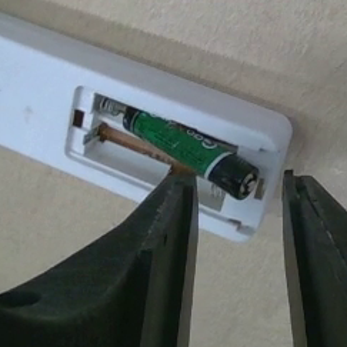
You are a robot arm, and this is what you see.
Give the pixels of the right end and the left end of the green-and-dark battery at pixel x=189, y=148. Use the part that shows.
x=255, y=185 and x=122, y=111
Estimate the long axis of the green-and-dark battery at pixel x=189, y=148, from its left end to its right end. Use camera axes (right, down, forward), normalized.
[0.78, 0.46, -0.42]
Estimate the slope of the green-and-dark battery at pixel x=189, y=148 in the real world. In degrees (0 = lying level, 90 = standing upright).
15°
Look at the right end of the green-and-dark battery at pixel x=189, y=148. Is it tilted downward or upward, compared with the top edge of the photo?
down
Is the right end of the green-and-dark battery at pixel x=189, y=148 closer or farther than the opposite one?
closer
